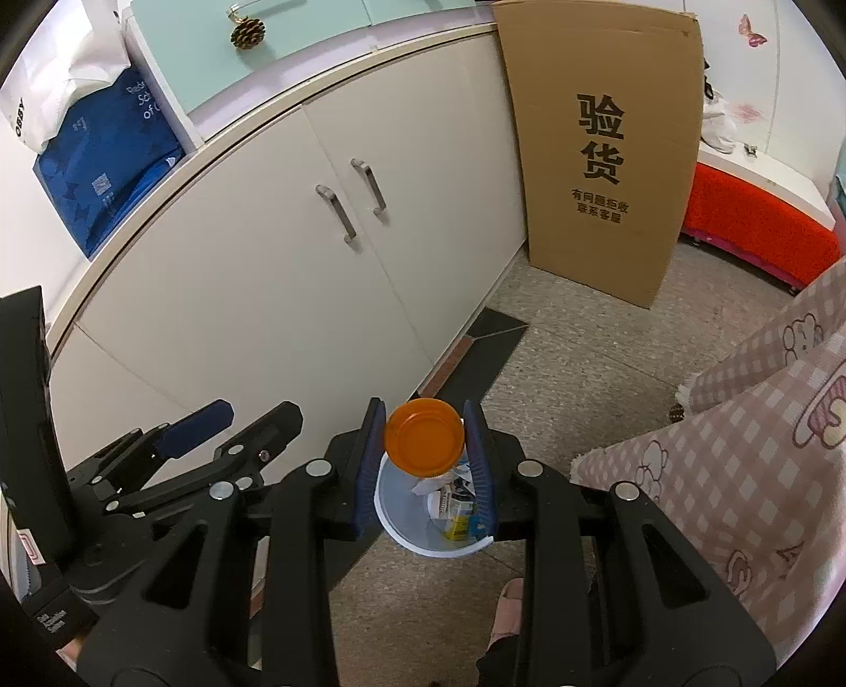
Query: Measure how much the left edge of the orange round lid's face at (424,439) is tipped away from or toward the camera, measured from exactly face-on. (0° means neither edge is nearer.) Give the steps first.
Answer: Normal (right, down, forward): [0.06, -0.20, -0.98]
Result: Toward the camera by 4°
